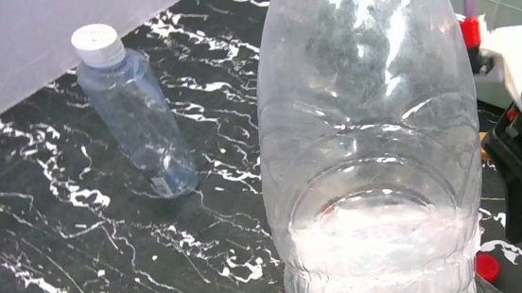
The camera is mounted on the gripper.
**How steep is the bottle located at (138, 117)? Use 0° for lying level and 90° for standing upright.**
86 deg.

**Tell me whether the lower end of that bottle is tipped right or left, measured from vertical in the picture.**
Right.

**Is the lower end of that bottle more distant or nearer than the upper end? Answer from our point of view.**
More distant.

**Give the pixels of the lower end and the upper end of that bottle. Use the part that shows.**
(183, 194) and (84, 26)

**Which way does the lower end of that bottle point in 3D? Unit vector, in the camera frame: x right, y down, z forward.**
x=0.19, y=0.71, z=0.68

